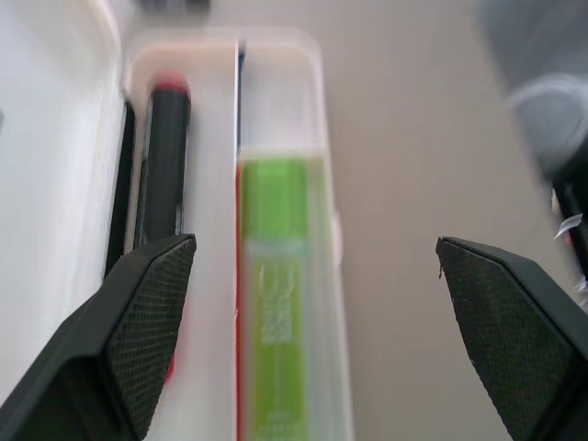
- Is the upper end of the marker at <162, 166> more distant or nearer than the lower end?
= more distant
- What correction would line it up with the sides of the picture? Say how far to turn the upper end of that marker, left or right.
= turn it 4 deg left
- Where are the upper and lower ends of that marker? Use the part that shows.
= <169, 79> and <156, 249>
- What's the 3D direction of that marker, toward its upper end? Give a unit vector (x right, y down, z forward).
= [-0.04, -0.95, 0.30]
